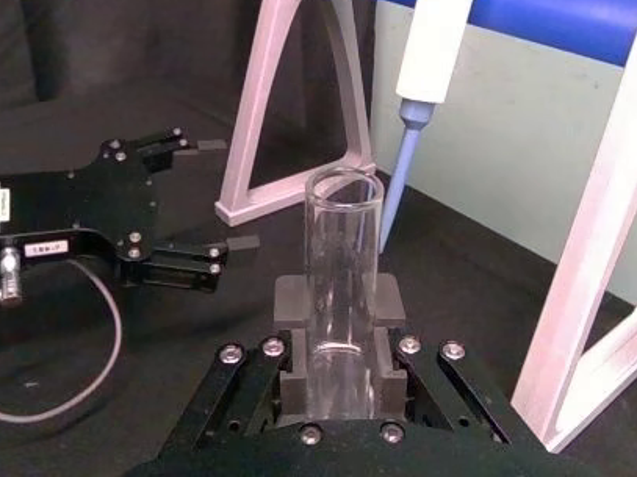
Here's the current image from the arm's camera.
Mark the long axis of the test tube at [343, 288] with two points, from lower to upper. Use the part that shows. [338, 420] and [347, 168]
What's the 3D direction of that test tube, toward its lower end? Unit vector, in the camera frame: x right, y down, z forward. (-0.02, 0.91, 0.42)
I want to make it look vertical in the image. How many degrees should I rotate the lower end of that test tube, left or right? turn it right by 2°
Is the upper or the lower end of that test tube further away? the lower end
